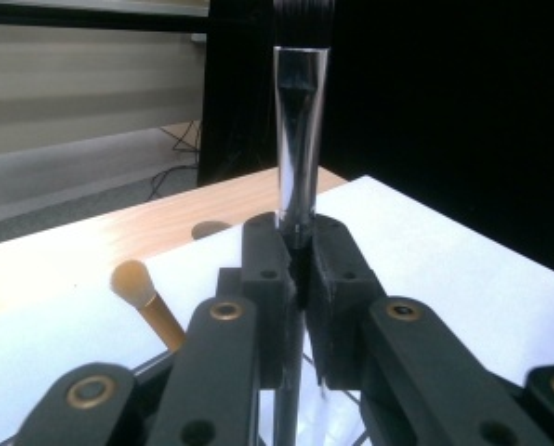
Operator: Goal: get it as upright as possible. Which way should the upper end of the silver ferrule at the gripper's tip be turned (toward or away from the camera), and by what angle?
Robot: turn it 1 degree toward the camera
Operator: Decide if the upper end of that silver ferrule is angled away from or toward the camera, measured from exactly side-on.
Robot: toward the camera
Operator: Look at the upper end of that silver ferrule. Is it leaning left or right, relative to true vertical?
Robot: left
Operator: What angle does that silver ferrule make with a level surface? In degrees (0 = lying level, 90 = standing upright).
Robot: 76 degrees
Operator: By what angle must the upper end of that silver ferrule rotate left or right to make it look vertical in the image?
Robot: turn it 1 degree left
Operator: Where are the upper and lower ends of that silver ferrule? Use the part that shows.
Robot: <300, 46> and <298, 248>
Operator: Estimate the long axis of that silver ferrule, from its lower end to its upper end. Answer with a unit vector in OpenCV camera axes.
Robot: x=-0.02, y=-0.86, z=-0.51
